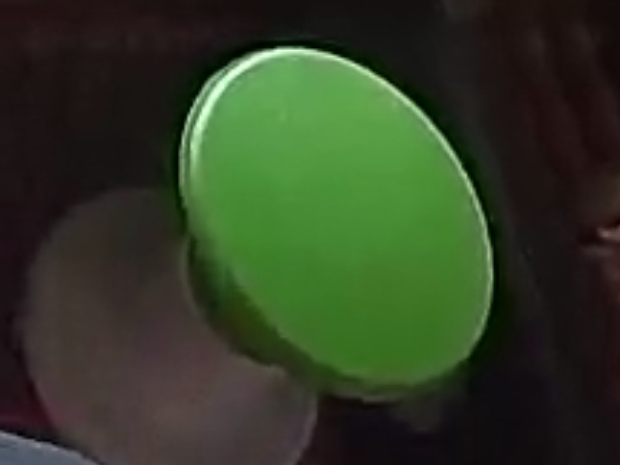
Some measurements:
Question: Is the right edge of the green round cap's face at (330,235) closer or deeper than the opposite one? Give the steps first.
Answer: Normal (right, down, forward): (0.57, -0.44, -0.69)
Result: Deeper.

